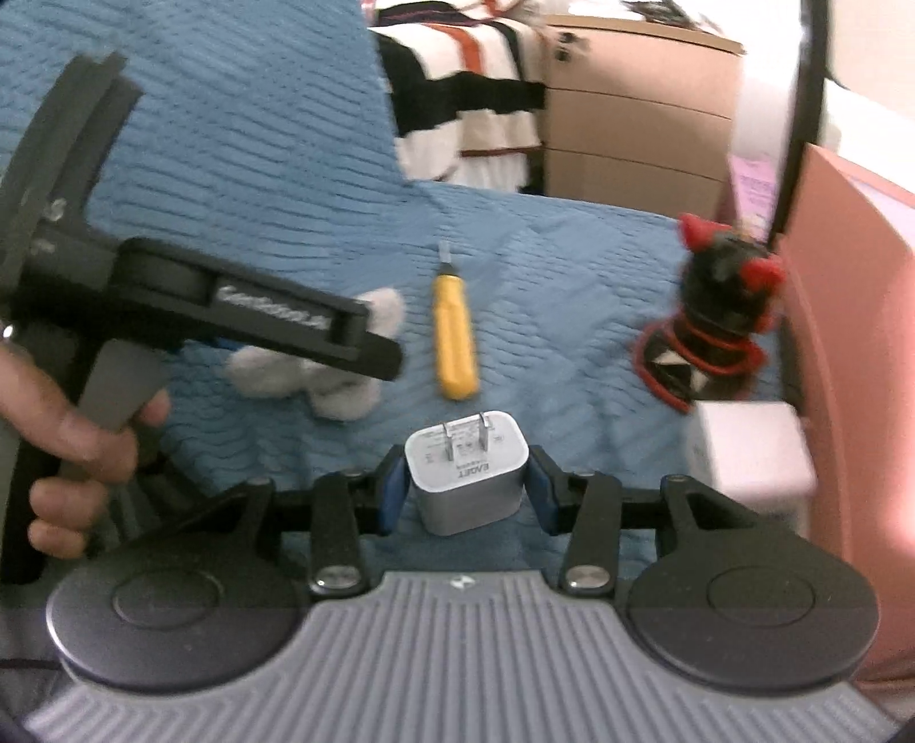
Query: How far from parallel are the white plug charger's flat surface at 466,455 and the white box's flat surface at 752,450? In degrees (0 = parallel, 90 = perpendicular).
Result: 7°
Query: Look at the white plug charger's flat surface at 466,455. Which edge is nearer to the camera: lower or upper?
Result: lower
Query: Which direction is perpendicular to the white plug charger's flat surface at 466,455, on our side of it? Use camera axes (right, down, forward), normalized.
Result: [-0.05, -0.65, -0.75]
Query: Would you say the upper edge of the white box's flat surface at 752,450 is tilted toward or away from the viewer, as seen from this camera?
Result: away
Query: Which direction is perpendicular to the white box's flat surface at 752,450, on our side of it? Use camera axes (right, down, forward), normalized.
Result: [-0.16, -0.66, -0.73]
